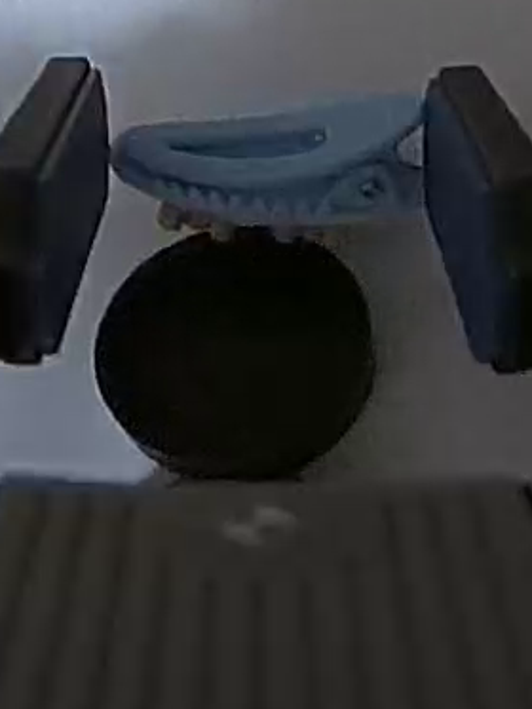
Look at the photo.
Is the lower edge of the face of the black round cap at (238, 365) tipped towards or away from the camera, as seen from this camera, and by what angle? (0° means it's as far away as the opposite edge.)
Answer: Towards the camera by 24 degrees
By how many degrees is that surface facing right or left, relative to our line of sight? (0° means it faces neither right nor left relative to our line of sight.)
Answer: Left by 17 degrees
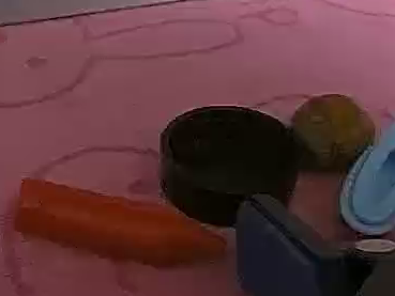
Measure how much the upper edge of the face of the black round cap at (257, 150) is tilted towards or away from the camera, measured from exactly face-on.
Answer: Away from the camera by 50 degrees
